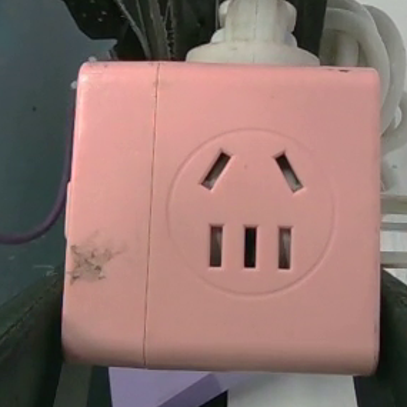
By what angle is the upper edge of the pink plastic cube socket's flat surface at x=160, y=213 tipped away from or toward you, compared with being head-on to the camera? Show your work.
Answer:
Normal (right, down, forward): (-0.05, -0.13, -0.99)
Result: 7° away
